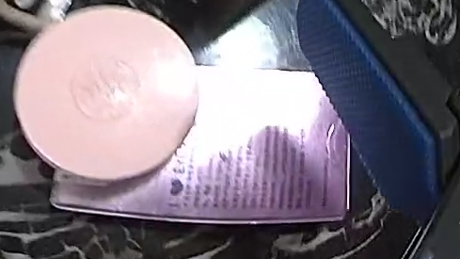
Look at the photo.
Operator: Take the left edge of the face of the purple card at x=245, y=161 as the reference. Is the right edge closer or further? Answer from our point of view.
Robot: further
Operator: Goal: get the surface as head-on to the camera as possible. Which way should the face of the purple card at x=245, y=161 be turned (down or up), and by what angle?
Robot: turn it down by 6 degrees
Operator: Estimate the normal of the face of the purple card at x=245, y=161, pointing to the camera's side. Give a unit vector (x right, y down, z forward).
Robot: [0.25, -0.15, -0.96]
